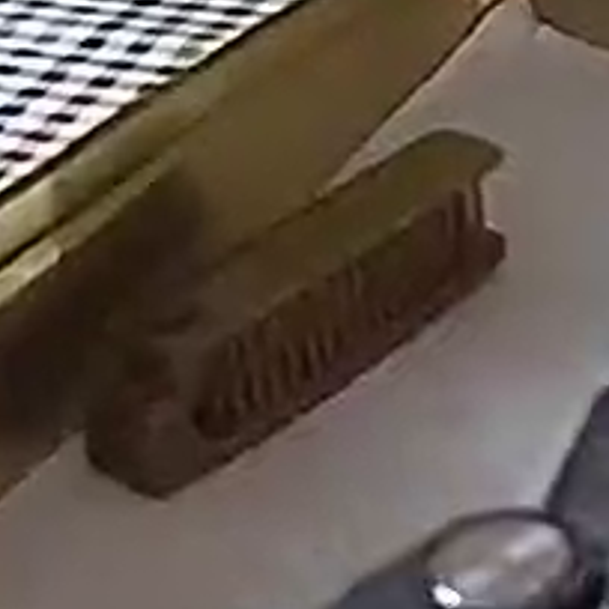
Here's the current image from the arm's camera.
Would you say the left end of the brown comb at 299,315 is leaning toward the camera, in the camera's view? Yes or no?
yes

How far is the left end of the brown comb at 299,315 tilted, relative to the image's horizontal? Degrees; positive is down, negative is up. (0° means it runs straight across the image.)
36

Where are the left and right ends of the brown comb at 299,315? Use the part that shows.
96,466 and 506,163

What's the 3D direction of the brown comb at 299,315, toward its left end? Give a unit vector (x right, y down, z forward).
[-0.65, 0.47, -0.60]

